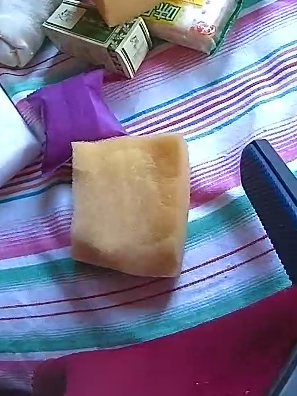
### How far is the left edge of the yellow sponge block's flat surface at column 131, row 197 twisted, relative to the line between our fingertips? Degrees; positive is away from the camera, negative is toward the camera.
15

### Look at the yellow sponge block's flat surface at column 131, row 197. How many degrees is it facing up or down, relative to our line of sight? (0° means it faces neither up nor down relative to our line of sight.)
6° up.

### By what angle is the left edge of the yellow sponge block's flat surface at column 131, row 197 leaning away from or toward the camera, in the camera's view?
11° away.

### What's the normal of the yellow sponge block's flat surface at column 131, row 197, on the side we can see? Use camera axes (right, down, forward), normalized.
x=-0.14, y=-0.09, z=-0.99

